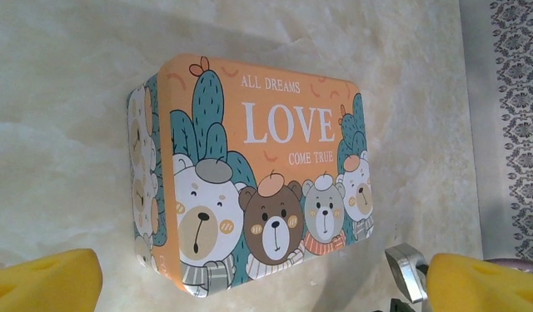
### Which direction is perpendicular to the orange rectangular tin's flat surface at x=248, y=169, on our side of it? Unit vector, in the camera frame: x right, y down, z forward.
x=0.65, y=-0.08, z=-0.76

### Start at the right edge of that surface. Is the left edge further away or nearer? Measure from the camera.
Nearer

